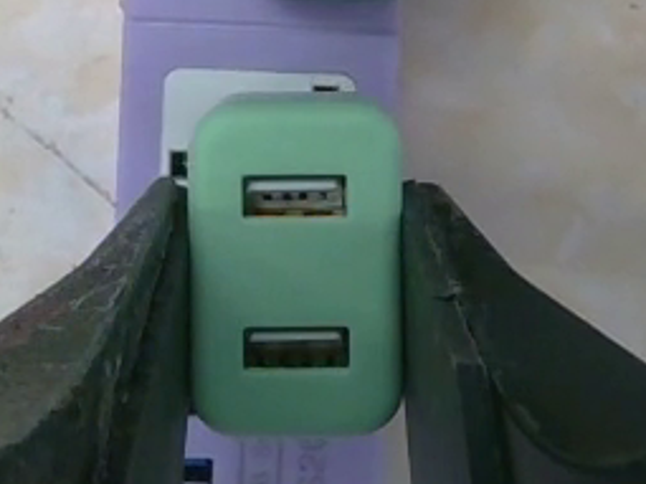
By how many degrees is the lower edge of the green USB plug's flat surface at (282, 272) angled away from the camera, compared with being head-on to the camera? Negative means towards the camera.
10
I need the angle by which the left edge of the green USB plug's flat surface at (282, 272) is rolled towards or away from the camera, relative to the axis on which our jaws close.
1° towards the camera
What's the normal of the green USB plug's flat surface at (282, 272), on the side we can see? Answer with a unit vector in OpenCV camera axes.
(0.01, 0.16, -0.99)
